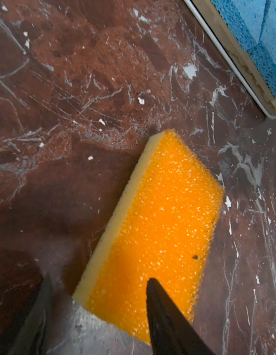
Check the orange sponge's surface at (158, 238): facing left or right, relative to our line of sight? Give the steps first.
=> Normal (right, down, forward): [0.63, -0.16, -0.76]
Result: Right
